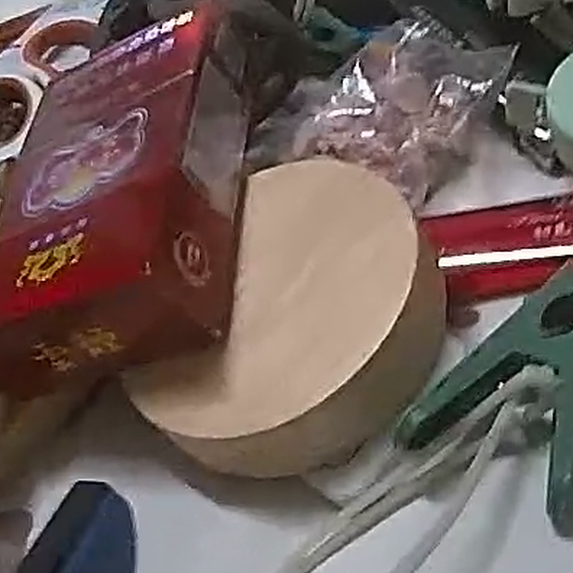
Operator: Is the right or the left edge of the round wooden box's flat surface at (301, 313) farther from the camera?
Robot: the left edge
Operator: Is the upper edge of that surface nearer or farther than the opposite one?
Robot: farther
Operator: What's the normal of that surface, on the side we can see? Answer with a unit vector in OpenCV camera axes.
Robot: [-0.44, -0.57, -0.69]
